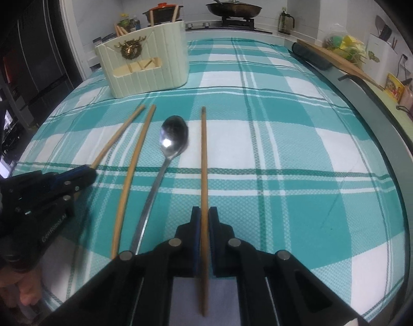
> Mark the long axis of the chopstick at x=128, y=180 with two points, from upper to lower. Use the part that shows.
x=154, y=104 and x=113, y=259
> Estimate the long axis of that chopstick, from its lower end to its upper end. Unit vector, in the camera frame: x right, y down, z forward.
x=0.00, y=-0.81, z=0.59
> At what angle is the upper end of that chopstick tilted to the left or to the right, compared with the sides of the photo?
right by 15°
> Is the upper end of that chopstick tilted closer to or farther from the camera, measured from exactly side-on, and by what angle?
farther by 34°
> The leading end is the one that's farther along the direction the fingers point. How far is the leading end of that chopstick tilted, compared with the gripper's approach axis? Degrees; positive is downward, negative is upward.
-41
